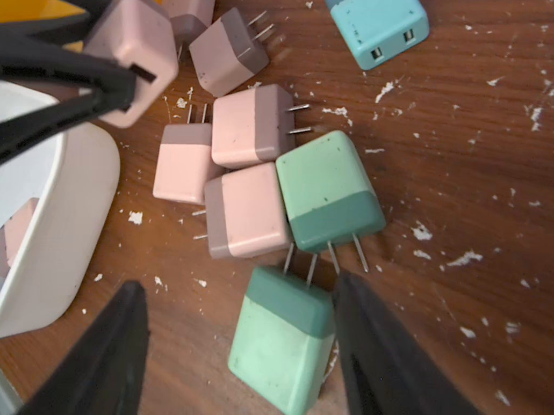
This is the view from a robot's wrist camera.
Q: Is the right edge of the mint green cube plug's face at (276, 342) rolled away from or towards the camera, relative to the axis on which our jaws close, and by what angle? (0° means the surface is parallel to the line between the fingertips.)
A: towards by 32 degrees
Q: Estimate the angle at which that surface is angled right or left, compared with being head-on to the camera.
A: left by 25 degrees
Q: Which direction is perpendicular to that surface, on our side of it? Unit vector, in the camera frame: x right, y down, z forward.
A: x=-0.42, y=-0.12, z=-0.90
